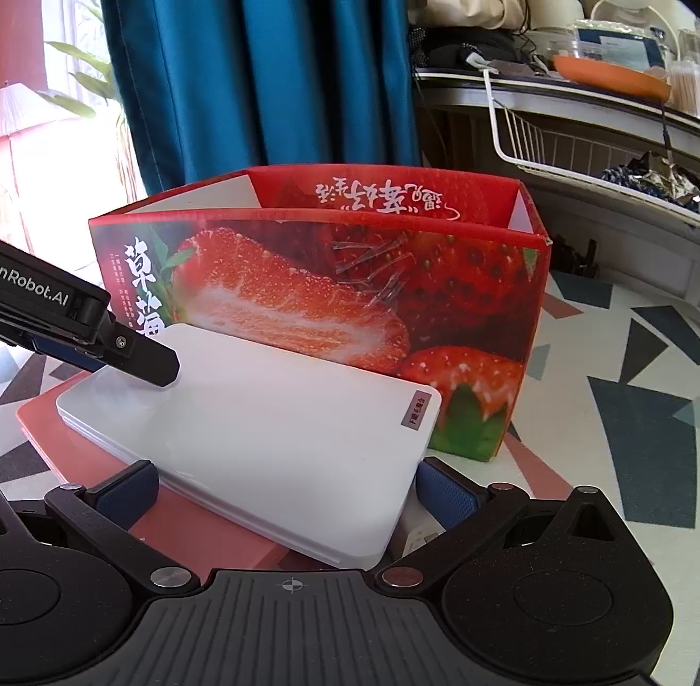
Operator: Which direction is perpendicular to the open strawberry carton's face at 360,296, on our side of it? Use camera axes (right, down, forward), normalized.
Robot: x=-0.36, y=0.48, z=-0.80
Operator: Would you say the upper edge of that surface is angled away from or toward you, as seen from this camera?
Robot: Toward.
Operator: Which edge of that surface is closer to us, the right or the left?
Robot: Right.
